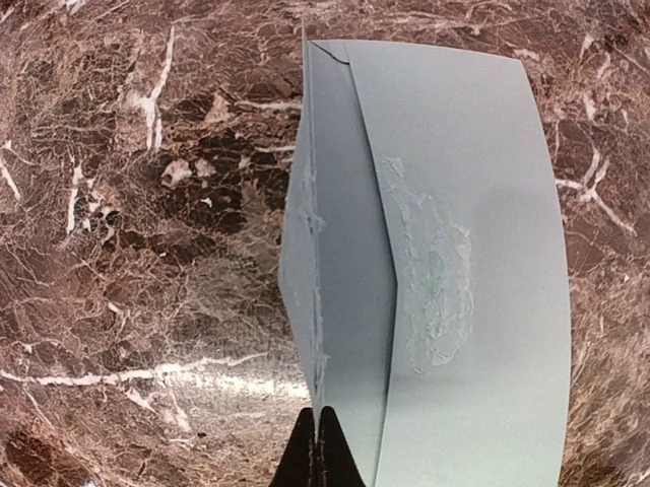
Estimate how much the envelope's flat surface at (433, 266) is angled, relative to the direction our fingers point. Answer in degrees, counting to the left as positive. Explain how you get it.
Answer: Normal (right, down, forward): (-0.01, 0.05, -1.00)
Fingers: (-0.02, -0.43, 0.90)
Result: 2
